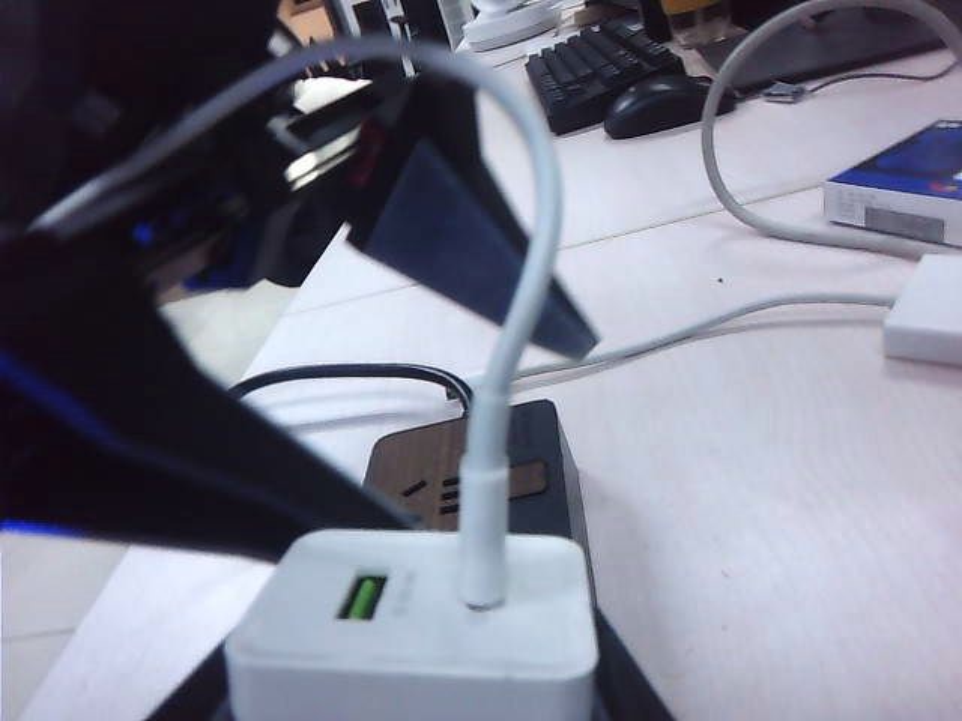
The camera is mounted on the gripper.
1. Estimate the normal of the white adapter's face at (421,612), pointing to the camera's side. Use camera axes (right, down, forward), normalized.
x=-0.01, y=-0.94, z=-0.34
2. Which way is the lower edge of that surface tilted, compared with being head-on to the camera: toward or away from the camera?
toward
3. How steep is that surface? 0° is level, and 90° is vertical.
20 degrees
